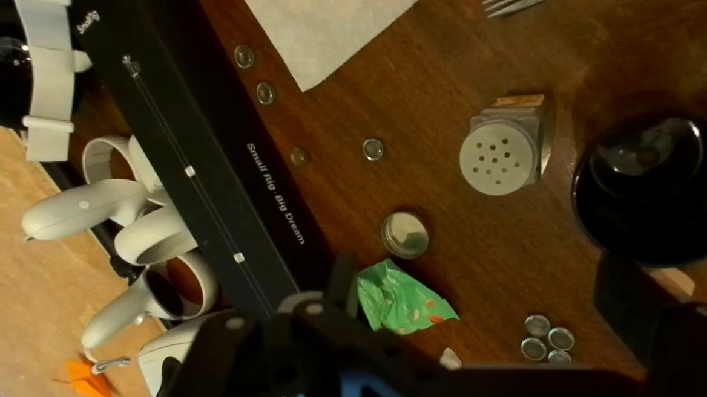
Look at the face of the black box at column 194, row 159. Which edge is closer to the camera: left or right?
the right edge

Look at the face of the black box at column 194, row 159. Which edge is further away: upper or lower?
the lower edge

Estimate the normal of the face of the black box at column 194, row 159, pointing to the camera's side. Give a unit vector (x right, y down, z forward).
(-0.45, 0.29, -0.85)

